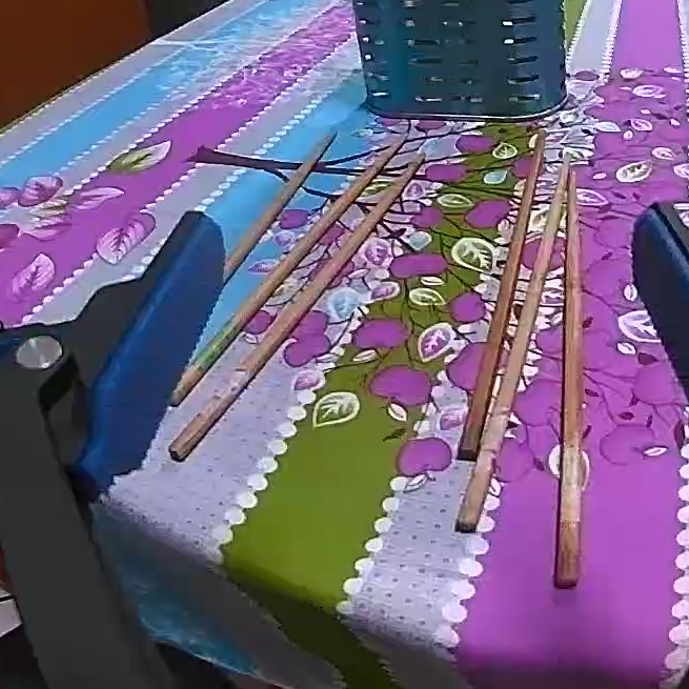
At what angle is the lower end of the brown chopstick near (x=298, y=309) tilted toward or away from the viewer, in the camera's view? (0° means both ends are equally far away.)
37° toward

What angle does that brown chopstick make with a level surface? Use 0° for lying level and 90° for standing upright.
0°

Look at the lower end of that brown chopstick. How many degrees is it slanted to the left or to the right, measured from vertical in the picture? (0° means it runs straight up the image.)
39° left

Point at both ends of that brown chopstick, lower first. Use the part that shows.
(x=173, y=459) and (x=422, y=154)

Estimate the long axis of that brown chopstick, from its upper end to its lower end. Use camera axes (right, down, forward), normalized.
(-0.48, 0.69, -0.54)

